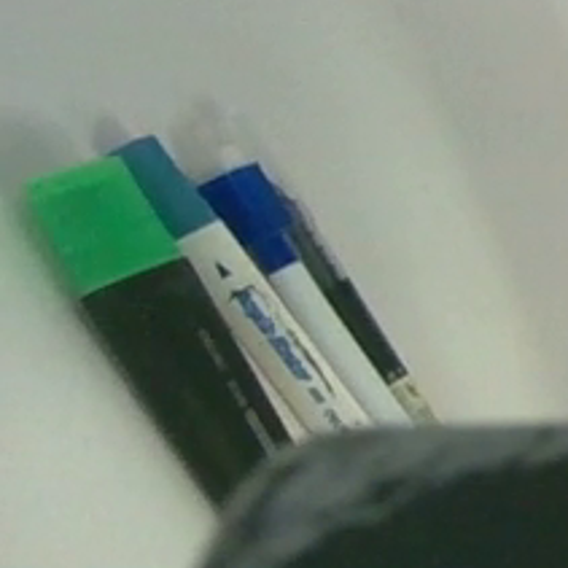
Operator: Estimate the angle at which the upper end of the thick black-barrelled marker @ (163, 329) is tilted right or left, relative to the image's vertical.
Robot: left by 30 degrees
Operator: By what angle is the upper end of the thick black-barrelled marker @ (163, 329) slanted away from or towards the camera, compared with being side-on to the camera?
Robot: away by 1 degree
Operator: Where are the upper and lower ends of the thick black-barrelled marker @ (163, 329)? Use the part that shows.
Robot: (69, 168) and (253, 484)
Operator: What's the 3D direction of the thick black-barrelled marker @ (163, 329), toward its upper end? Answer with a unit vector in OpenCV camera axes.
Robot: (-0.44, -0.90, 0.02)
